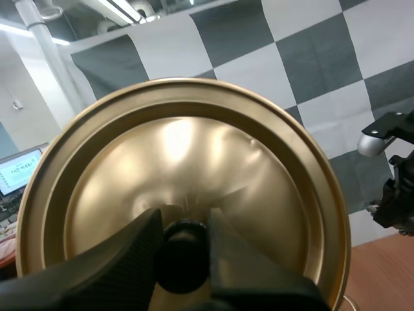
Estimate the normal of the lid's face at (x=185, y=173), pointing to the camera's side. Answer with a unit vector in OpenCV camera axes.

x=-0.03, y=-0.06, z=-1.00

